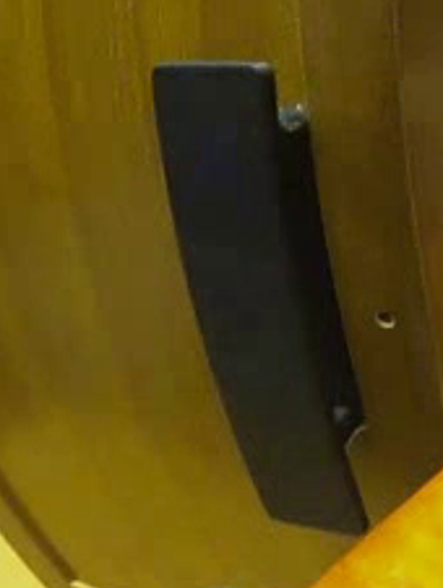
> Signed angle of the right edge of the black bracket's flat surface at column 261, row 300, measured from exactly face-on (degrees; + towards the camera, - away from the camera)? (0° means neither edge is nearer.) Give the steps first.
Normal (right, down, forward): (-0.45, 0.42, -0.79)
Result: 27
